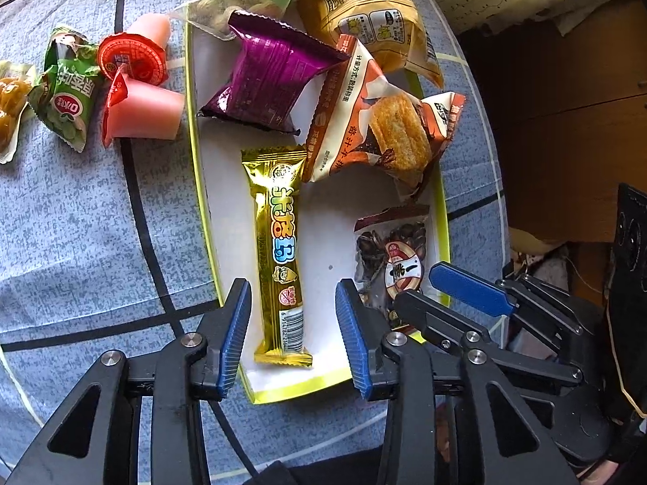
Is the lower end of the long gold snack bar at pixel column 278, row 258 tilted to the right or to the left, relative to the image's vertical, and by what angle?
Right by 4 degrees.
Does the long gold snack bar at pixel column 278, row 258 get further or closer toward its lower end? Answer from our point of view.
Further.
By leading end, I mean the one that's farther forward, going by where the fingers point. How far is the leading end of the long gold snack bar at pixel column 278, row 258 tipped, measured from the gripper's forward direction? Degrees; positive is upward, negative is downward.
74
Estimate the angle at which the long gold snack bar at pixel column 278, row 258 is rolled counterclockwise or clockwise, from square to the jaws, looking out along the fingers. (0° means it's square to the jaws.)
CCW by 4 degrees.
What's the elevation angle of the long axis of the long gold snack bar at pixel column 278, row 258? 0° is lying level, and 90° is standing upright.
1 degree.
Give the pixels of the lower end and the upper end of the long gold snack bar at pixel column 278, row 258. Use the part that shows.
column 286, row 368 and column 271, row 147
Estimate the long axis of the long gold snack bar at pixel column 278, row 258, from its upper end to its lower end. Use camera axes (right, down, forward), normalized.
[0.06, 0.99, 0.09]
